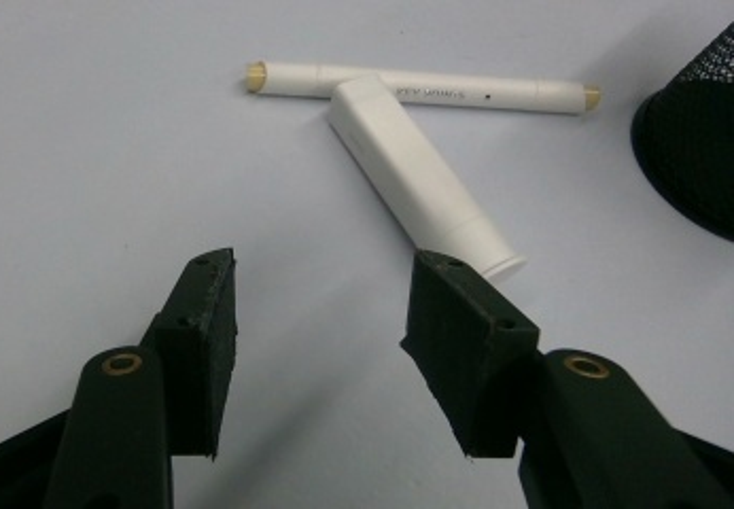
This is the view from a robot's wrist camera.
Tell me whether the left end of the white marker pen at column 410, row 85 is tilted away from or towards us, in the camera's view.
Towards
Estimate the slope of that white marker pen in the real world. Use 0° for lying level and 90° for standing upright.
0°
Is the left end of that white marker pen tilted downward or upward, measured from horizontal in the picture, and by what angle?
5° up
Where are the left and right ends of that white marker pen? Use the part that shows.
column 247, row 71 and column 598, row 102
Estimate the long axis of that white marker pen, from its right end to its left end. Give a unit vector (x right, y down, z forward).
(-0.97, -0.07, -0.21)
